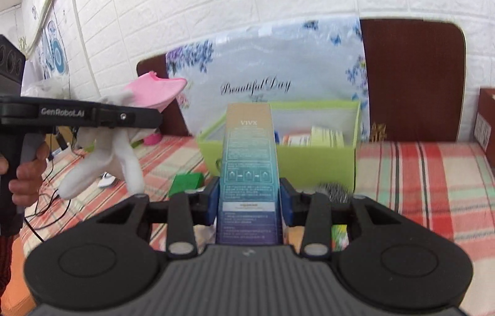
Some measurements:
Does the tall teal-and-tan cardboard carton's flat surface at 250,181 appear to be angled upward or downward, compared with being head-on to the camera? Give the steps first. Normal (right, down, forward): (-0.02, -0.63, -0.78)
Result: up
